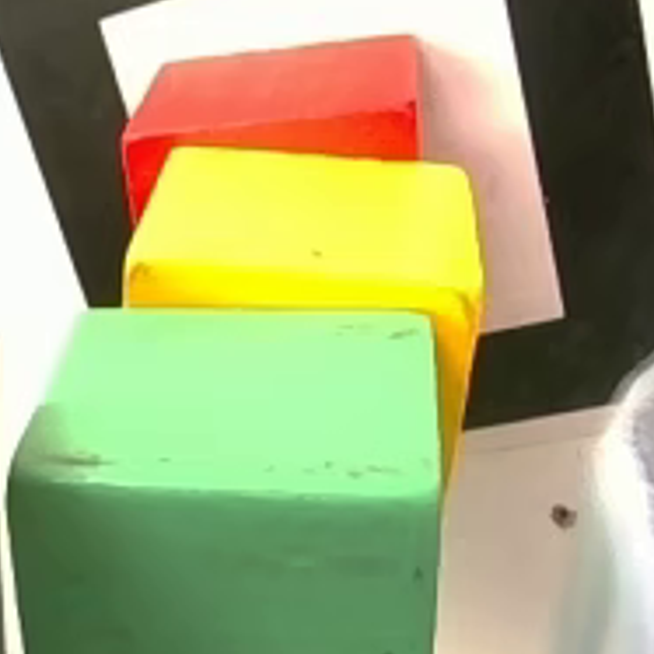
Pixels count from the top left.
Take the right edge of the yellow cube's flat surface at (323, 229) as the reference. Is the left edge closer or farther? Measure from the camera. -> closer
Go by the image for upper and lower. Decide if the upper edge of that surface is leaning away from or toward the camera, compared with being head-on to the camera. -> away
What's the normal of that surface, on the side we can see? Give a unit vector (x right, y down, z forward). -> [0.10, -0.88, -0.46]
